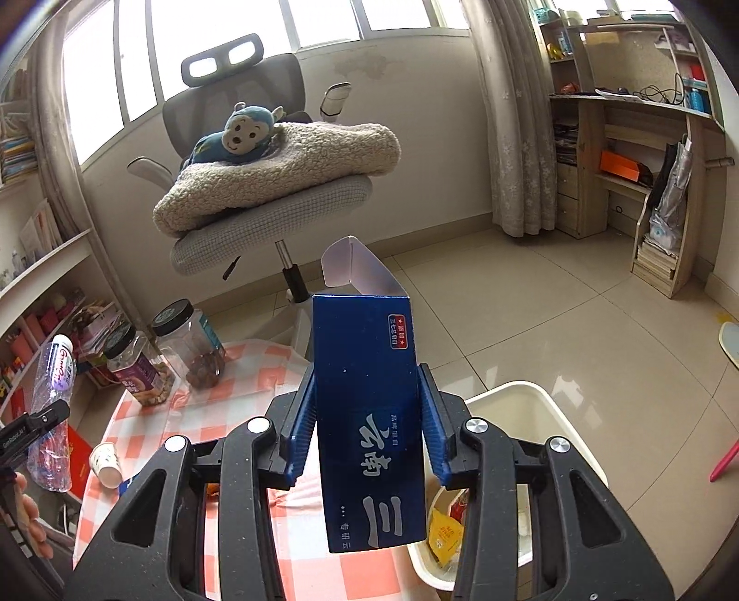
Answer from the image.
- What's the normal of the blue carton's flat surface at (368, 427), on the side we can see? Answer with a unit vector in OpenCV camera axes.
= x=0.14, y=-0.33, z=-0.93
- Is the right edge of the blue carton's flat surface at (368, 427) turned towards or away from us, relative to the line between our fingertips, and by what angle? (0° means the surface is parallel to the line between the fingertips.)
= away by 8 degrees
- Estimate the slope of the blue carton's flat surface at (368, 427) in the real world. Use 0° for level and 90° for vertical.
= 42 degrees
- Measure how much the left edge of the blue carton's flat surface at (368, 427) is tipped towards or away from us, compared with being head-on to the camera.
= towards by 8 degrees
